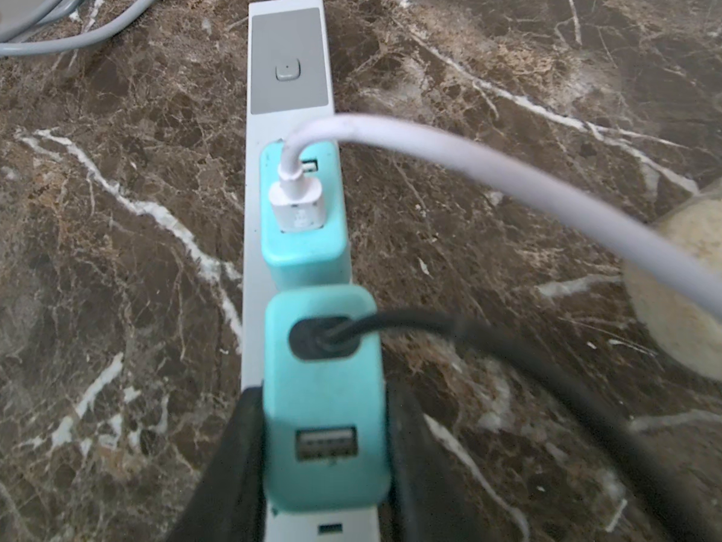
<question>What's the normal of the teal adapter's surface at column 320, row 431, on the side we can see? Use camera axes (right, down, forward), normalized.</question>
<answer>(0.07, -0.08, -0.99)</answer>
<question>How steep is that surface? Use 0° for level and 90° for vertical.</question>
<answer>13°</answer>
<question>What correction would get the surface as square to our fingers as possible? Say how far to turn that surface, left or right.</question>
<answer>turn it right by 1°</answer>
